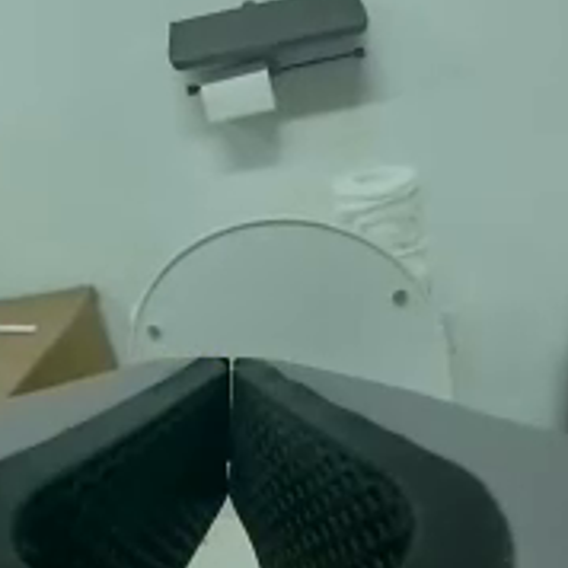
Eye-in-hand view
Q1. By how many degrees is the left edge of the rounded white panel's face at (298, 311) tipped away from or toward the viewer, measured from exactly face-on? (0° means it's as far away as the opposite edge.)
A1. away by 3 deg

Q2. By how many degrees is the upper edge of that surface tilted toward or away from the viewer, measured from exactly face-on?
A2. toward by 23 deg

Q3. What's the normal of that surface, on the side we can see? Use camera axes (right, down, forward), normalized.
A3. (-0.07, 0.33, -0.94)

